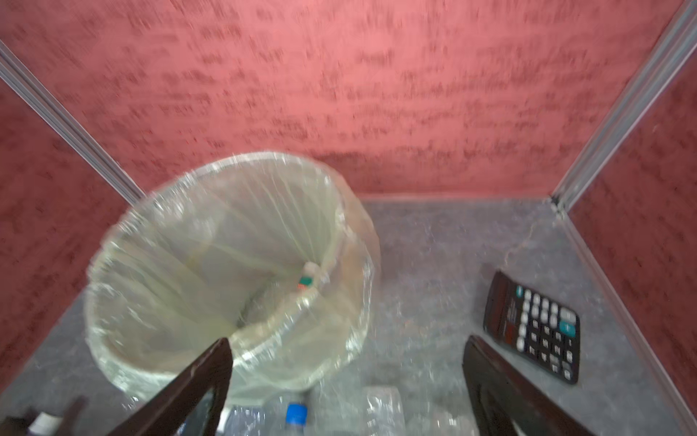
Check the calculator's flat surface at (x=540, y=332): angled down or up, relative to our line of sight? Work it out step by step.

Normal (right, down, forward): (0.01, -0.59, -0.81)
Result: up

